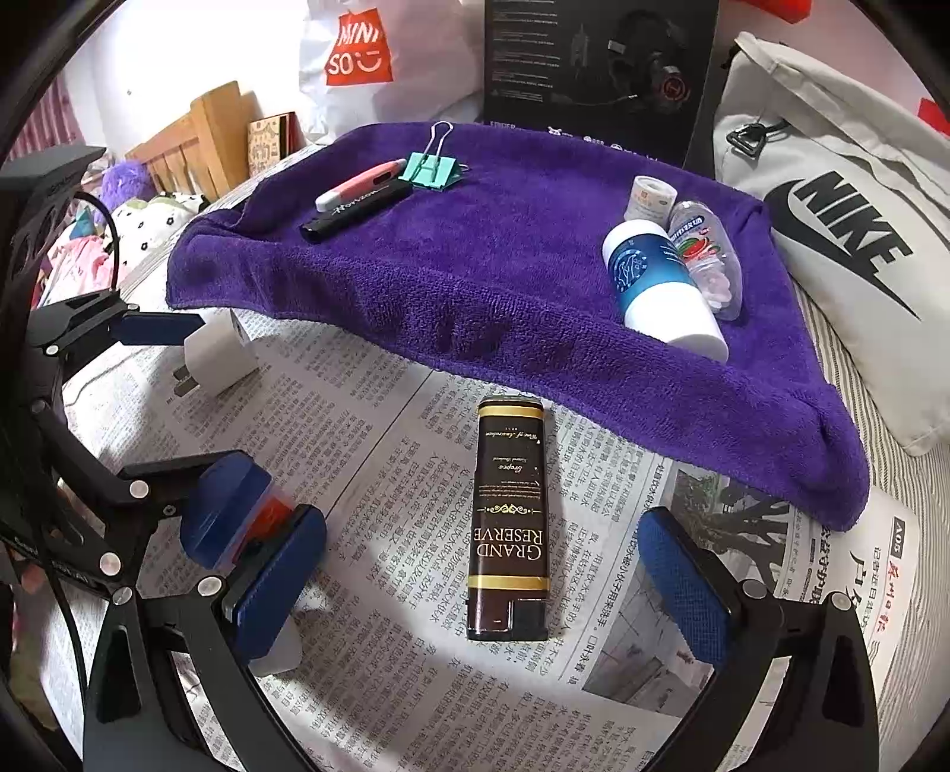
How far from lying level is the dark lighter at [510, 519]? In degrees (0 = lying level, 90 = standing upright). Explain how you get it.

Ends: lower [505, 641]; upper [512, 395]
Axis, upper to lower (right, down, forward): (-0.07, 0.82, -0.57)
Up: (-0.02, -0.58, -0.81)
Result: 1 degree

